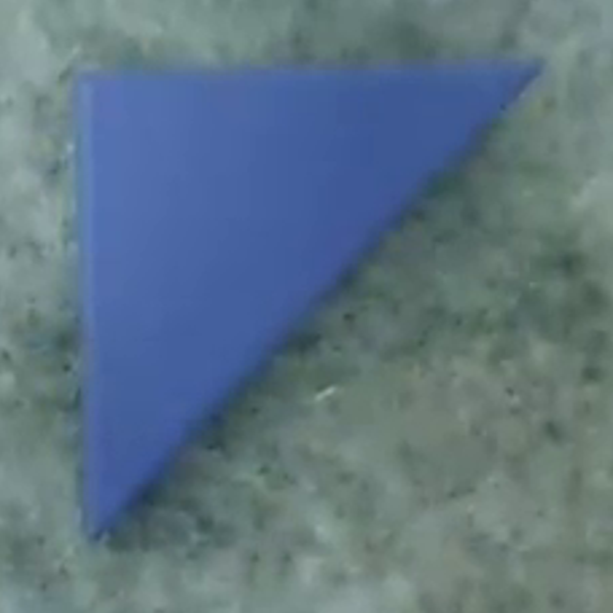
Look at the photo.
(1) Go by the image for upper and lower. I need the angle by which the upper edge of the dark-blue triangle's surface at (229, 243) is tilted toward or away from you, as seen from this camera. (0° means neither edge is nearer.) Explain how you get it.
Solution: Normal (right, down, forward): [0.14, -0.04, -0.99]
Result: Away by 5 degrees.
